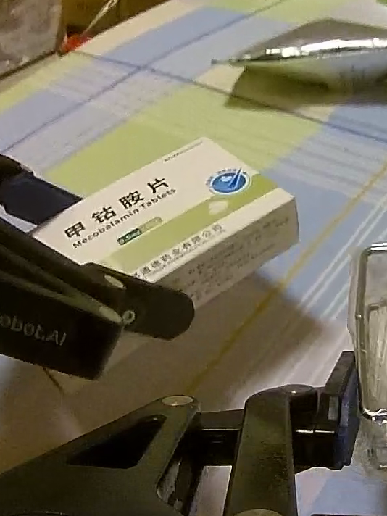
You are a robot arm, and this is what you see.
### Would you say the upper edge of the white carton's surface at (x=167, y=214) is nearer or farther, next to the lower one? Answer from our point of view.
farther

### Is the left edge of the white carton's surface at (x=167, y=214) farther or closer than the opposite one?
farther

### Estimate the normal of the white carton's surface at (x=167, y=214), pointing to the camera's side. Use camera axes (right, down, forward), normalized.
(-0.20, -0.70, -0.68)

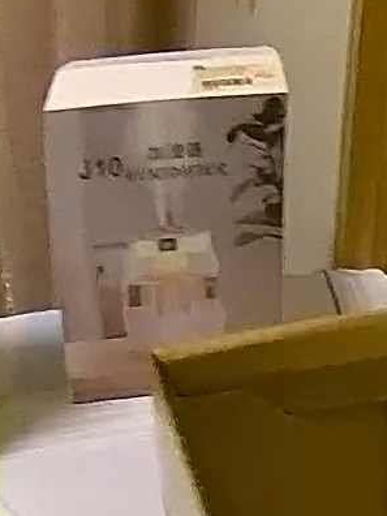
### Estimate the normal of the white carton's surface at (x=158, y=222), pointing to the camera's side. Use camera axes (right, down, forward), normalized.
(0.02, 0.37, -0.93)

